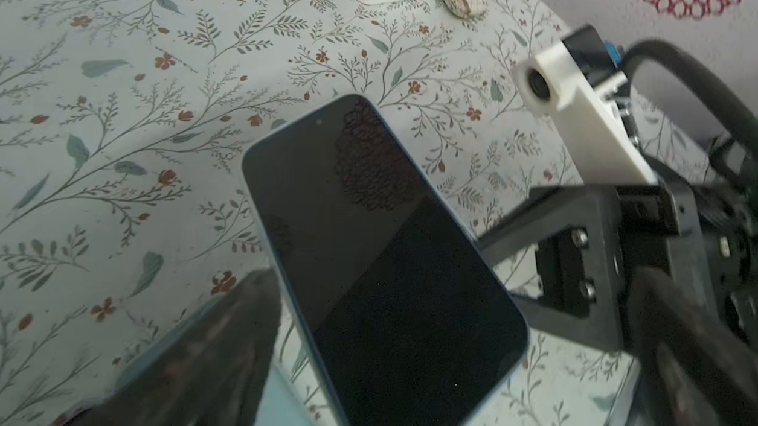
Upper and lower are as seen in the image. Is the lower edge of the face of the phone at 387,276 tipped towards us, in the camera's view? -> Yes
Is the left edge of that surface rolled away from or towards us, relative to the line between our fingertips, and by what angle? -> 0 deg
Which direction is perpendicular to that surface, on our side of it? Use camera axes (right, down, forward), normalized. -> [-0.15, -0.38, -0.91]
